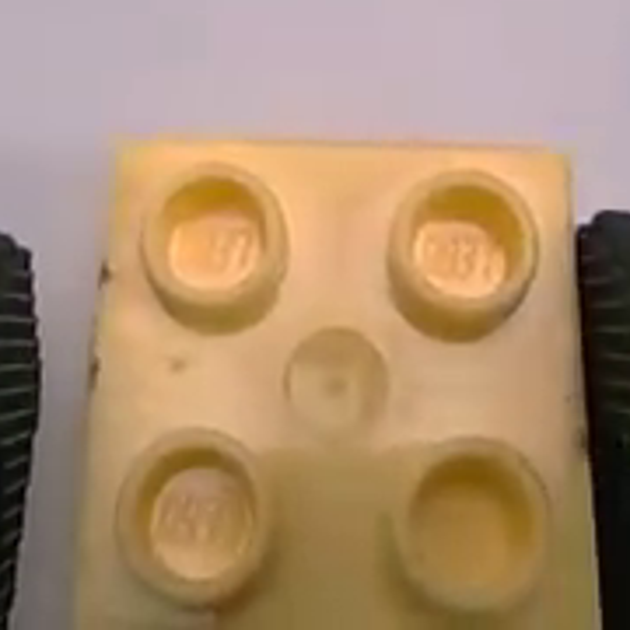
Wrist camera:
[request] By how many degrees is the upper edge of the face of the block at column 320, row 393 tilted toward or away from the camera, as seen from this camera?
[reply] Away from the camera by 6 degrees
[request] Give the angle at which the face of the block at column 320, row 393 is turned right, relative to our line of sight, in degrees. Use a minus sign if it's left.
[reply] -1
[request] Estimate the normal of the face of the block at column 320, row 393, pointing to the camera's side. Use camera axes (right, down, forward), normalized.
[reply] (-0.01, -0.15, -0.99)
